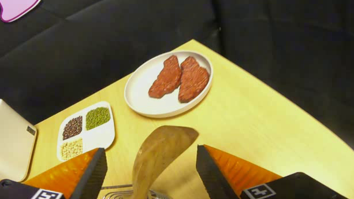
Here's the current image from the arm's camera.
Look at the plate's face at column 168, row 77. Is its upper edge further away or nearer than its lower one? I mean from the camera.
further away
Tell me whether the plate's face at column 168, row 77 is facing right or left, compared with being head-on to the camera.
left
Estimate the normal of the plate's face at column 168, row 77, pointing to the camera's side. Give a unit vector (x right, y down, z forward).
x=-0.39, y=-0.55, z=-0.73
